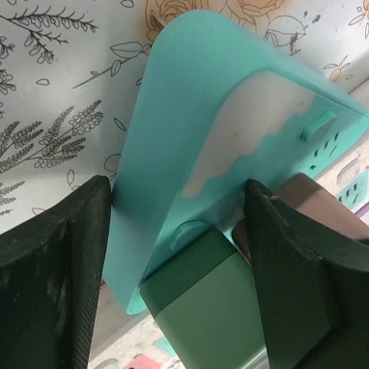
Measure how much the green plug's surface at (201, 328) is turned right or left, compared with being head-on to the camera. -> Left by 12 degrees.
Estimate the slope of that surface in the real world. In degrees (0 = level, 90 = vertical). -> 76 degrees.
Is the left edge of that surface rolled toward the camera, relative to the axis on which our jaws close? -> No.
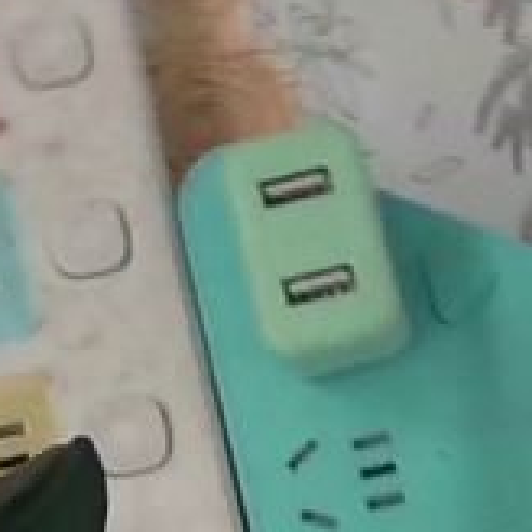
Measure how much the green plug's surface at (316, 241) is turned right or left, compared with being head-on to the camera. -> Left by 3 degrees.
